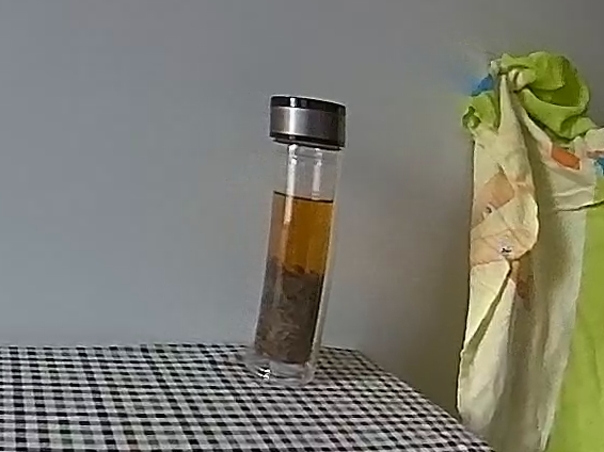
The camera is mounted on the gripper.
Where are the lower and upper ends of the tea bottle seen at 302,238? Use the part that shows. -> 279,377 and 312,97
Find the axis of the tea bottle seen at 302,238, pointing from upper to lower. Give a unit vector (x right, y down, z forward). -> (-0.14, 0.98, 0.11)
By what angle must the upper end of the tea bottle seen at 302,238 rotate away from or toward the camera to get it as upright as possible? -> turn it toward the camera by 1 degree
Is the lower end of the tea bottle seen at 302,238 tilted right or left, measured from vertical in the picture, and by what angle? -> left by 7 degrees
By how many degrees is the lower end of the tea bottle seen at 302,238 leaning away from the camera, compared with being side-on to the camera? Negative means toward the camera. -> 8
